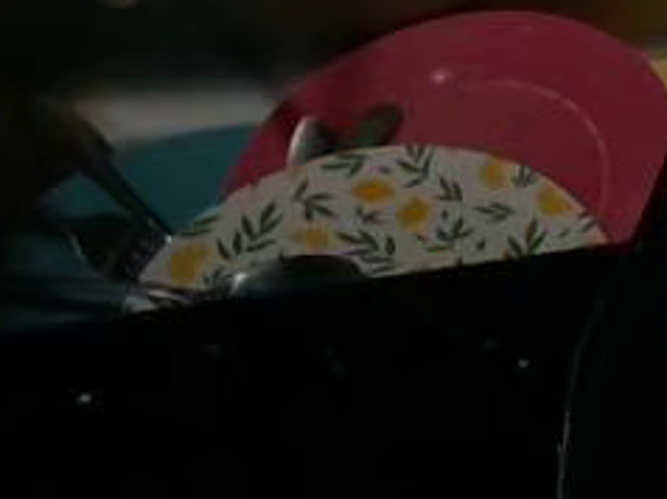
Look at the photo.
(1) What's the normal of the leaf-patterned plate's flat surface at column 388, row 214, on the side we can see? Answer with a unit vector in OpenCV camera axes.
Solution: (-0.13, -0.68, -0.72)
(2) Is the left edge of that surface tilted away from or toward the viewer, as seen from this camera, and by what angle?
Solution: Away by 8°
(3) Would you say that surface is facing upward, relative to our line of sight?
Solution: Yes
